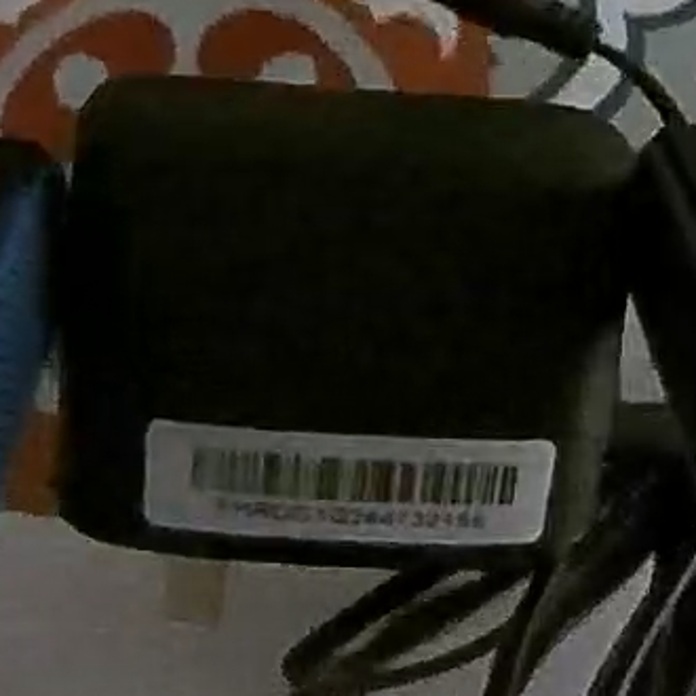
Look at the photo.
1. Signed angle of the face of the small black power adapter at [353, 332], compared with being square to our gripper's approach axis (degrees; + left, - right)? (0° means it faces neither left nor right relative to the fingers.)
2
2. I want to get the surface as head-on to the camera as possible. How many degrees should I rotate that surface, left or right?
Turn it right by 2 deg.
